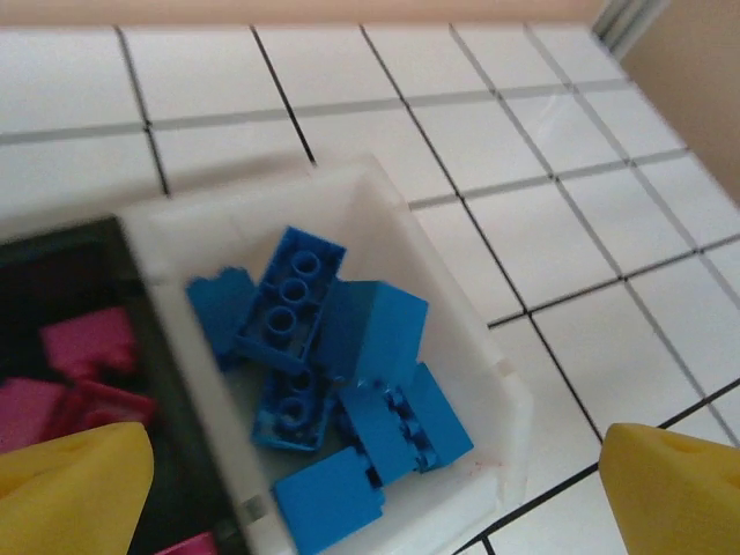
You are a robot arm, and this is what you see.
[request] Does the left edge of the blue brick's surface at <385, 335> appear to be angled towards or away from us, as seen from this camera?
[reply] Towards us.
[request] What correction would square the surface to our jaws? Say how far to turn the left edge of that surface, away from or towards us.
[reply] Turn it 31 degrees away from us.
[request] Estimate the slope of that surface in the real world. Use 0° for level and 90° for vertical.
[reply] 31 degrees.
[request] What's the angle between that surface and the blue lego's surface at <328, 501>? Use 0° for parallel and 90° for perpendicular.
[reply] 31 degrees.
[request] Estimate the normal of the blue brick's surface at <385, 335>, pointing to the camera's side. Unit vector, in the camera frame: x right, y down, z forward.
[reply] [0.51, 0.01, -0.86]
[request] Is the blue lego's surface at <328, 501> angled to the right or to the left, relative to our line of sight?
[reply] To the right.
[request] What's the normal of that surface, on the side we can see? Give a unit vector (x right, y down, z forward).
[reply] [0.28, -0.48, -0.83]
